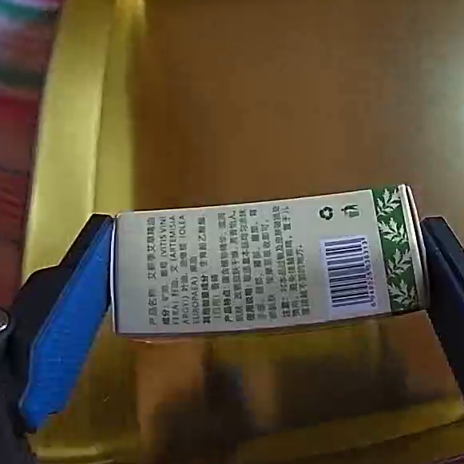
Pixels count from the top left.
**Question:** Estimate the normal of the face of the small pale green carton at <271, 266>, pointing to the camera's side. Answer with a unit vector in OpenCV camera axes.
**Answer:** x=-0.13, y=-0.27, z=-0.95

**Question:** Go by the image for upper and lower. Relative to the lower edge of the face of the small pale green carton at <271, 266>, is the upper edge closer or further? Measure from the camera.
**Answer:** Further.

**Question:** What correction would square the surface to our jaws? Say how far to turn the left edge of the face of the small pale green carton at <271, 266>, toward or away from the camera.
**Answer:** Turn it toward the camera by 5 deg.

